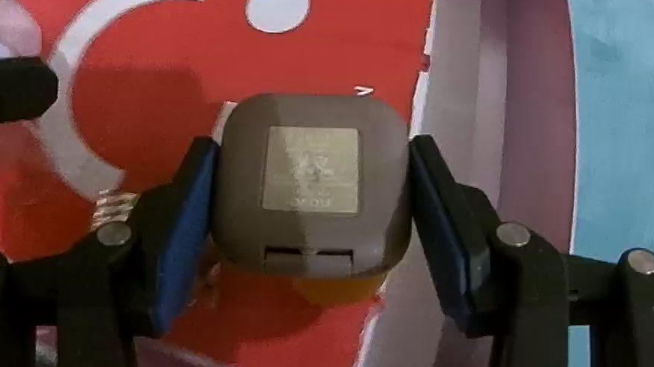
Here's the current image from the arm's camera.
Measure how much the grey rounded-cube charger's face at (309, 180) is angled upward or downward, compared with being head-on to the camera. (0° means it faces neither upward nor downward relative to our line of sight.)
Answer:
up by 14 deg
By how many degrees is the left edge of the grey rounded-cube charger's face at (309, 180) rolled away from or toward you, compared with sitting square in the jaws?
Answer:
away by 2 deg
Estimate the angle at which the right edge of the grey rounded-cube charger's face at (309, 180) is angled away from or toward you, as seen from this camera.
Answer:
toward by 2 deg
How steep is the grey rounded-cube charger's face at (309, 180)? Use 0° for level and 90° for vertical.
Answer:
3 deg
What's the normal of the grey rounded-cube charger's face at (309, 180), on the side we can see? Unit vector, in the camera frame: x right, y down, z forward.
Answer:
x=0.00, y=-0.24, z=-0.97
